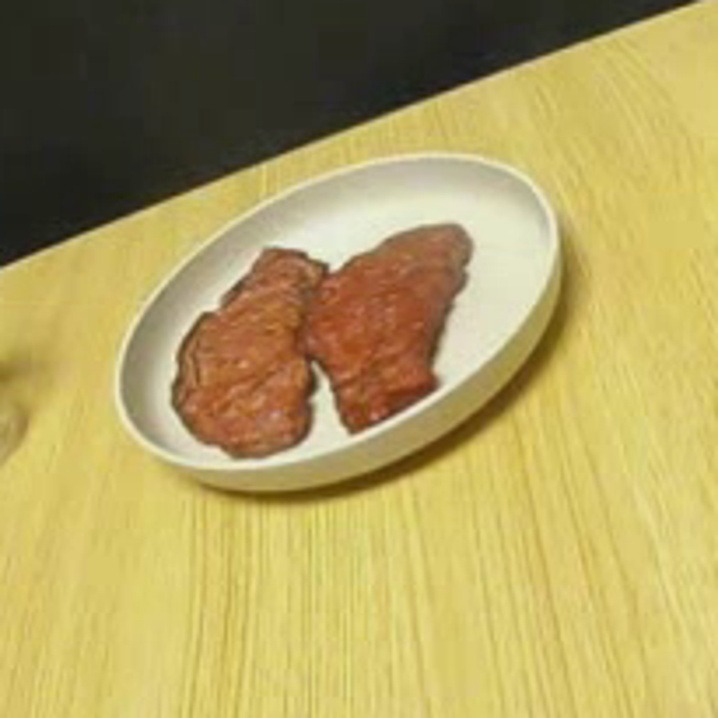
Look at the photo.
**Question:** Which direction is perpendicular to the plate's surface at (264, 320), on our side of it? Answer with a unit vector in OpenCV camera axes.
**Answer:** (-0.43, -0.65, -0.63)

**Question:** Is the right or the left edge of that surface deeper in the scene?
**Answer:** The left edge.

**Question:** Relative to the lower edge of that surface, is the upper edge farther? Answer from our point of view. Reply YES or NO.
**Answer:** YES

